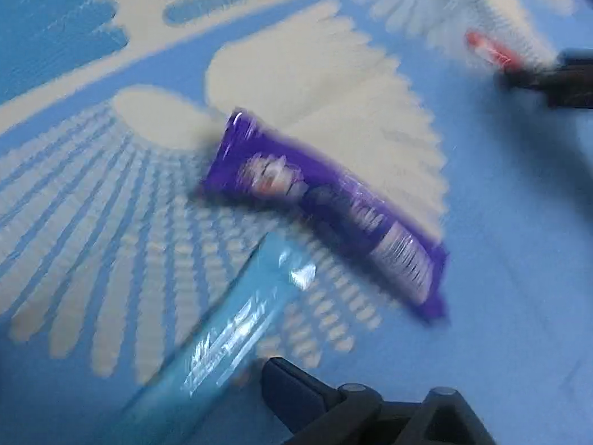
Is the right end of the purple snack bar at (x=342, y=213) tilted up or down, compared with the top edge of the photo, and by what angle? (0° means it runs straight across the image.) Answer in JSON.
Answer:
{"direction": "down", "degrees": 35}
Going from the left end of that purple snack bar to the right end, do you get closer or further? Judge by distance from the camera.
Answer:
further
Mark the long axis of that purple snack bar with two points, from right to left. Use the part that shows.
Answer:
(x=456, y=300) and (x=219, y=135)
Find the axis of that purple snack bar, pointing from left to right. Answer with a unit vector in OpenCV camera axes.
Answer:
[0.84, 0.53, 0.15]
